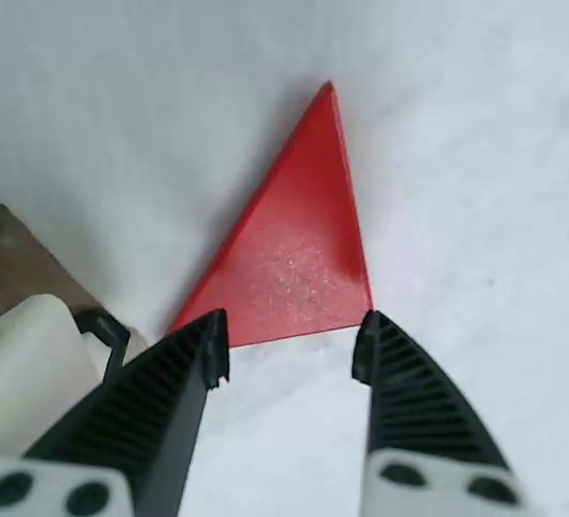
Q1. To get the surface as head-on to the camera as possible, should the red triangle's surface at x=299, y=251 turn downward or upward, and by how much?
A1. Turn it 24° up.

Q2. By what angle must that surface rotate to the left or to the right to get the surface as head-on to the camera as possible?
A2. Turn it 3° left.

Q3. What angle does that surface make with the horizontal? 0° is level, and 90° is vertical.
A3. 1°.

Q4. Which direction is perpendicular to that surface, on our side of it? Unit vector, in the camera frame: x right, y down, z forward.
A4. (0.01, 0.42, -0.91)

